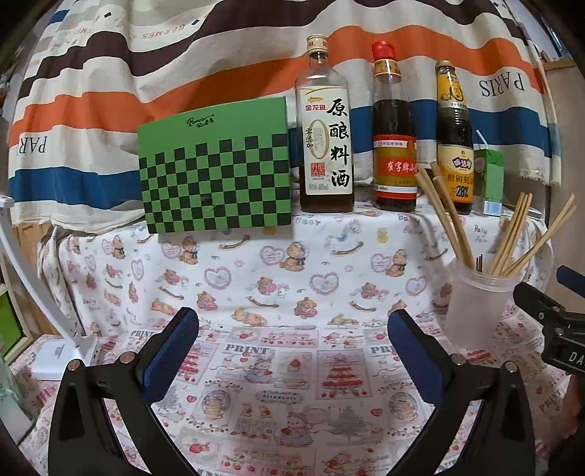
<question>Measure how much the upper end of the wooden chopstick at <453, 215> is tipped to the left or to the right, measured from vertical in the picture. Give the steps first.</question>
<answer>Ends: upper <430, 163>; lower <471, 269>
Result: to the left by 21 degrees</answer>
